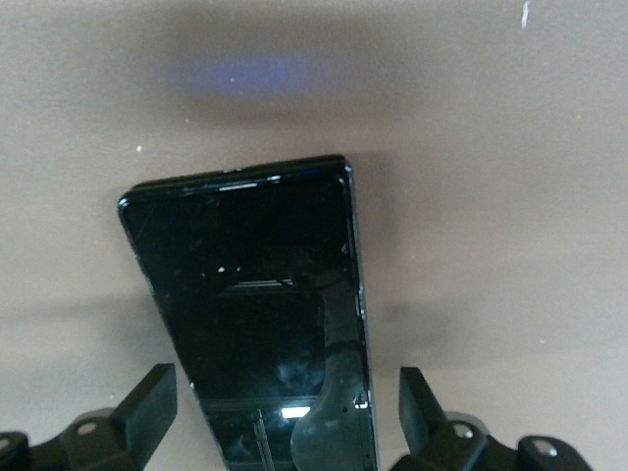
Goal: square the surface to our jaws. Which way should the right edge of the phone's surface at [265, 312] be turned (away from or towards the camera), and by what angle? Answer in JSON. {"turn": "none", "degrees": 0}
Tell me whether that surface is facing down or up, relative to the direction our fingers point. Down
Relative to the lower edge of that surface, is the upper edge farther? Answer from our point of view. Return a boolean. False
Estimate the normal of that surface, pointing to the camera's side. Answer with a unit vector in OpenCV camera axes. x=0.01, y=0.46, z=-0.89
